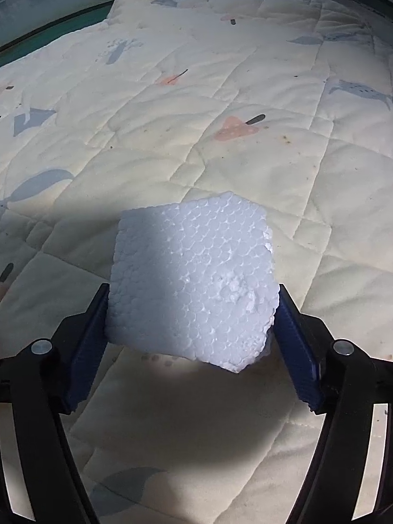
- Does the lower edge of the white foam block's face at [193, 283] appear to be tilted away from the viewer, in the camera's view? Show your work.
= Normal (right, down, forward): (-0.17, -0.35, -0.92)
Result: Nope.
